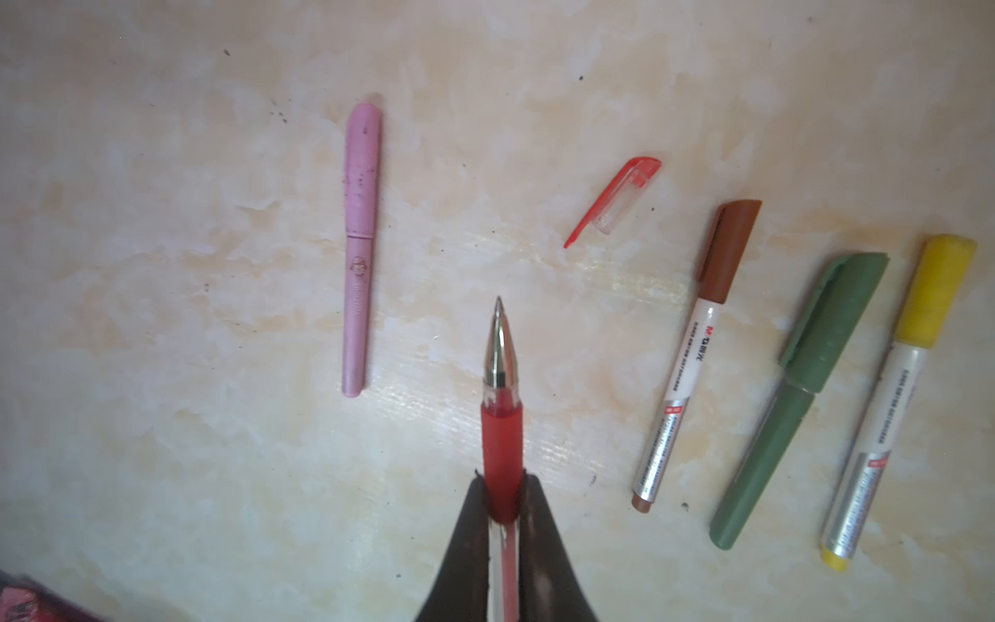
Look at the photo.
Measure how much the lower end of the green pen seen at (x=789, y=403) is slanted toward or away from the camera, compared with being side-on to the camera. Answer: away from the camera by 10 deg
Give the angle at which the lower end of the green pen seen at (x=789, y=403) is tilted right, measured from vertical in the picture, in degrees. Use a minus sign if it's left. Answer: -26
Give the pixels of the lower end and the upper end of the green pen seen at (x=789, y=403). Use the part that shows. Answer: (x=719, y=548) and (x=864, y=249)
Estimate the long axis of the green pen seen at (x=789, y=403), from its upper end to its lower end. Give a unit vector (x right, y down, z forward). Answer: (-0.30, 0.93, 0.23)
